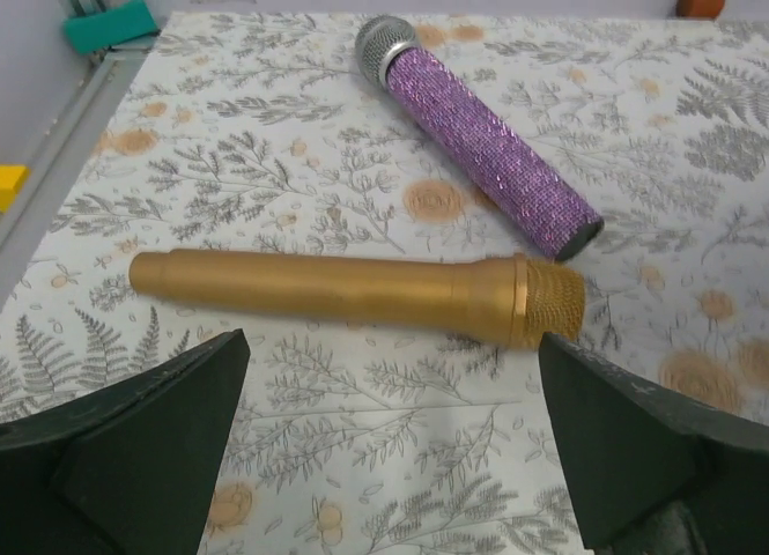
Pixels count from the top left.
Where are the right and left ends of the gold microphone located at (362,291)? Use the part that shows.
(583,310) and (129,271)
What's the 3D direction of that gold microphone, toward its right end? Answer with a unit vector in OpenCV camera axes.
x=0.98, y=0.08, z=-0.21
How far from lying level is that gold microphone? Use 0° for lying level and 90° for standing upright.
6 degrees
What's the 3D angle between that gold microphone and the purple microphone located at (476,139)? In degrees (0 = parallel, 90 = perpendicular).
49 degrees
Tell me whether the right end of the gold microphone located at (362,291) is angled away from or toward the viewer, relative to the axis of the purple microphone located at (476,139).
away from the viewer
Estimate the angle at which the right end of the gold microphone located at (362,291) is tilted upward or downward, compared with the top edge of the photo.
downward by 5 degrees
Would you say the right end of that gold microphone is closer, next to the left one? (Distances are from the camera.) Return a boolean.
true
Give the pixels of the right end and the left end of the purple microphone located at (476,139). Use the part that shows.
(584,246) and (362,27)
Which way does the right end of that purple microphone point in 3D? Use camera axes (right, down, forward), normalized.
x=0.51, y=0.71, z=-0.48
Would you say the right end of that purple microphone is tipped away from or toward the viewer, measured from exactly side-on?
toward the viewer
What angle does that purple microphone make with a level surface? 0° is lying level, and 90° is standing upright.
2 degrees
